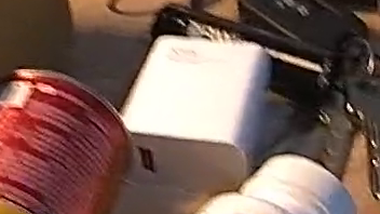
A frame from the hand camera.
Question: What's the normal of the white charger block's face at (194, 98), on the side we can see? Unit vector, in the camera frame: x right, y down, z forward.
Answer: [-0.08, -0.76, -0.64]

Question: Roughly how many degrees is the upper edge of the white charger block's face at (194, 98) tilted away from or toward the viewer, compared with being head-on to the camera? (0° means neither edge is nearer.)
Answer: 51 deg away

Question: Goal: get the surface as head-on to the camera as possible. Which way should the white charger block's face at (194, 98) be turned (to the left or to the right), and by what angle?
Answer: turn it 7 deg right

